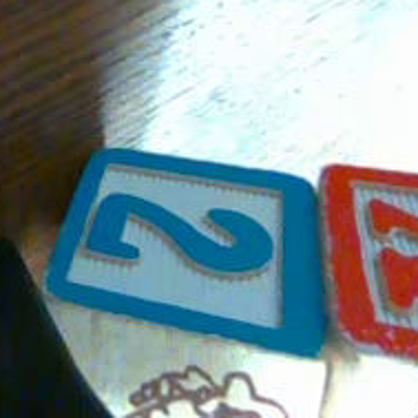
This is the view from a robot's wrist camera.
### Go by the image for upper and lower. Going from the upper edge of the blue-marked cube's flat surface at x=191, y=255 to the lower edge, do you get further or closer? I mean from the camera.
Closer

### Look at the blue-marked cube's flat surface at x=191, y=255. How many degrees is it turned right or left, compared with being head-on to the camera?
5° right

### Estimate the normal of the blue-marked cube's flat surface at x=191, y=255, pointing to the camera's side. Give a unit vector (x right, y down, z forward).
[0.07, -0.72, -0.69]

